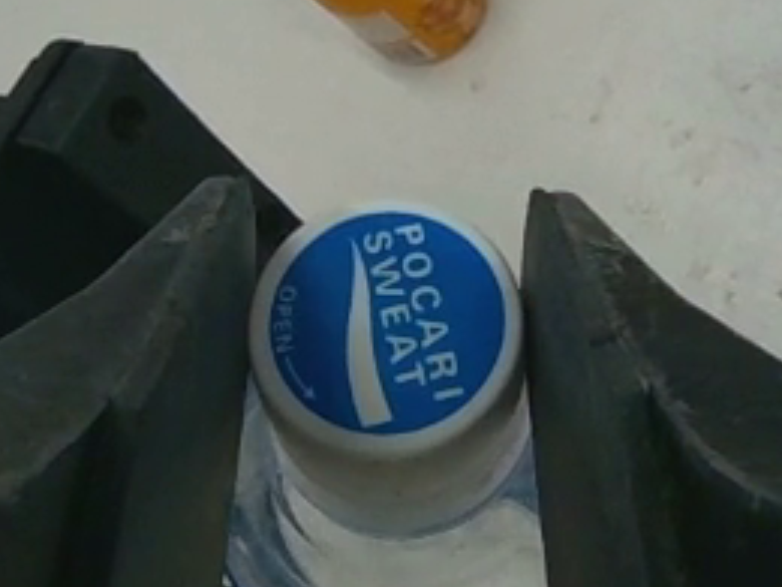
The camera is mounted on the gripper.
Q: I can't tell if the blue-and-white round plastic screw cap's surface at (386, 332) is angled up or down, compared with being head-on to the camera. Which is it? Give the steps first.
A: Normal (right, down, forward): [-0.06, -0.32, -0.95]
Result: Up
